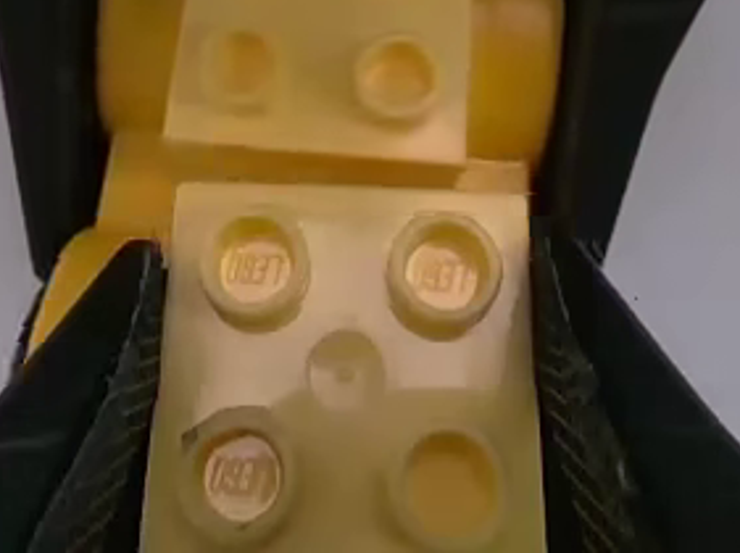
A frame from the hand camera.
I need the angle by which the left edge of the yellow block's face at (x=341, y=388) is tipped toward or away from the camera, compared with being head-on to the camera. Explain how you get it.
Normal (right, down, forward): [0.03, -0.16, -0.99]
Result: 0°
